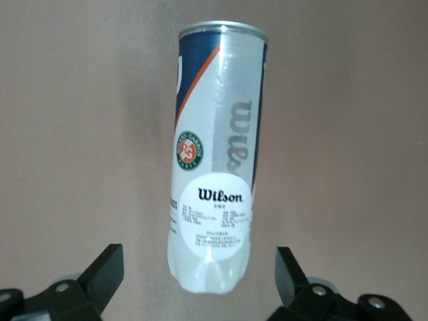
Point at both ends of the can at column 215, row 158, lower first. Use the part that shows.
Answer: column 202, row 293 and column 227, row 21
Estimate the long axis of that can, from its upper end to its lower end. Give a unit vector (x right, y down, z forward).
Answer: (-0.09, 0.99, 0.07)
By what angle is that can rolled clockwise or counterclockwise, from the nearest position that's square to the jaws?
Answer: Clockwise by 6 degrees.
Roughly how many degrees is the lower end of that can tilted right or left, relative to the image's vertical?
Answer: Left by 5 degrees.
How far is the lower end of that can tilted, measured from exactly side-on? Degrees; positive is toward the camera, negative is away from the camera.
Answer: -5
